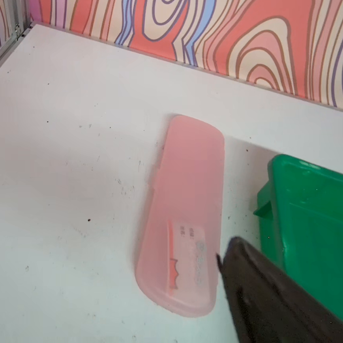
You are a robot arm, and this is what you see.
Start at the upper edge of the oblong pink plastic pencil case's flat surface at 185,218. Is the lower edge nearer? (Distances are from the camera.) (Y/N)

Y

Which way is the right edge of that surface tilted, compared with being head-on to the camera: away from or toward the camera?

Away

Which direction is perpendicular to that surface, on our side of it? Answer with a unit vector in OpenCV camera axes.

[0.29, -0.50, -0.81]

